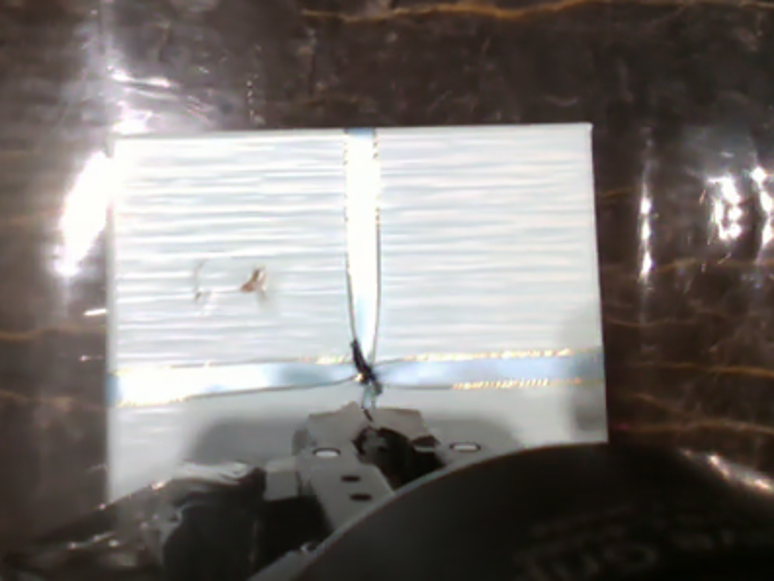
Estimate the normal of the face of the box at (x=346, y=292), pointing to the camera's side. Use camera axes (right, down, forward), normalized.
x=0.22, y=-0.01, z=-0.97
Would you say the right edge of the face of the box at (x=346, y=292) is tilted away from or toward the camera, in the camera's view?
away from the camera
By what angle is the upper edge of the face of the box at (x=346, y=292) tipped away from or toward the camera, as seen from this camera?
0 deg
